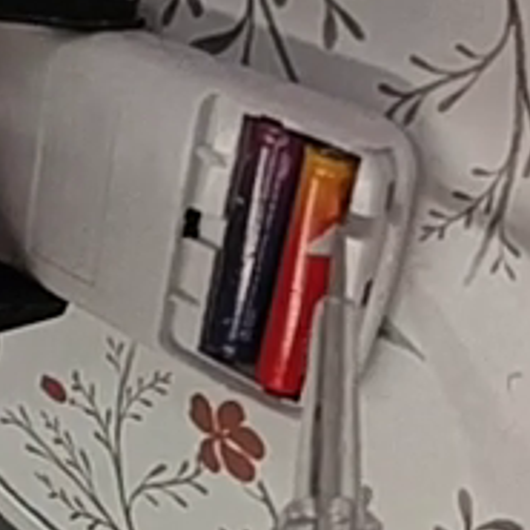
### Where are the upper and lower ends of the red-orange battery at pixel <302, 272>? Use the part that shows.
<330, 148> and <273, 395>

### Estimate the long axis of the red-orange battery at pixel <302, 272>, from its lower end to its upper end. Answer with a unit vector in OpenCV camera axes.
x=0.19, y=-0.90, z=-0.39

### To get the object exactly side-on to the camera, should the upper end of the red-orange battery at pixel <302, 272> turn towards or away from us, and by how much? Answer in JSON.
{"turn": "away", "degrees": 23}

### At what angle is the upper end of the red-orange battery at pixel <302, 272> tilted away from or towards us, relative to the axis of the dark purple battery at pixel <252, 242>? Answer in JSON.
{"direction": "away", "degrees": 1}

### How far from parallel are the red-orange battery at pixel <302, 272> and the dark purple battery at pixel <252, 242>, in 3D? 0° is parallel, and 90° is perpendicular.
2°

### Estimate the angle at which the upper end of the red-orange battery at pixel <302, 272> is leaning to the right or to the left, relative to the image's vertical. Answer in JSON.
{"direction": "right", "degrees": 13}

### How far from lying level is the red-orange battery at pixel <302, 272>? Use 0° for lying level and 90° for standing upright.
0°

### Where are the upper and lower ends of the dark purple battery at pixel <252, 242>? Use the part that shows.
<280, 121> and <225, 363>

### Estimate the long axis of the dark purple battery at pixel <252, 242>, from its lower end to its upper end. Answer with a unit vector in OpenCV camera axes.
x=0.21, y=-0.89, z=-0.41

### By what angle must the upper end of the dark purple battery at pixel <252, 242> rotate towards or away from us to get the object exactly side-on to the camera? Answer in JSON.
{"turn": "away", "degrees": 24}

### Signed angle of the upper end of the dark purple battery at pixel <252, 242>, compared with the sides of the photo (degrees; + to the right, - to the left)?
13

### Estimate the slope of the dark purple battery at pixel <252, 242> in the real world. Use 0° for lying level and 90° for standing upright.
1°

